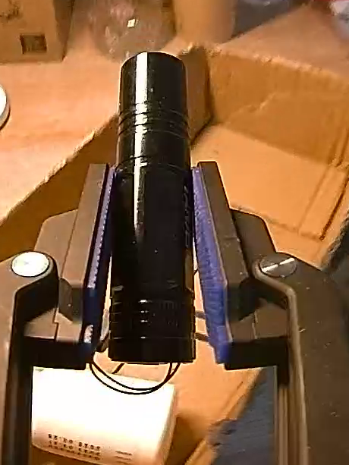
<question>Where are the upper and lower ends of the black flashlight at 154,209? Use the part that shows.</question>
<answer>157,51 and 150,366</answer>
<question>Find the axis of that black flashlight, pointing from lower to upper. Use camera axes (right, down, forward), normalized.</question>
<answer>[0.00, -0.97, 0.25]</answer>
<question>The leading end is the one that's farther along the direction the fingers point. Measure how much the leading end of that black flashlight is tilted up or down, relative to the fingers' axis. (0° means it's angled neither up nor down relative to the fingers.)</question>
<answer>up by 39°</answer>
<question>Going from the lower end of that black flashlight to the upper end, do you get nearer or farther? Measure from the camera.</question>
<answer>farther</answer>
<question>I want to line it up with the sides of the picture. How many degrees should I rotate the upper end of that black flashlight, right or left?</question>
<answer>turn it left by 1°</answer>
